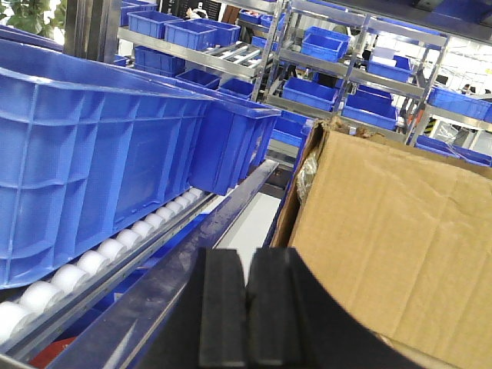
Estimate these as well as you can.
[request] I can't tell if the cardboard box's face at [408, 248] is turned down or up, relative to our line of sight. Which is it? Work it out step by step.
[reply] Normal (right, down, forward): (-0.26, 0.12, -0.96)
Result: Down.
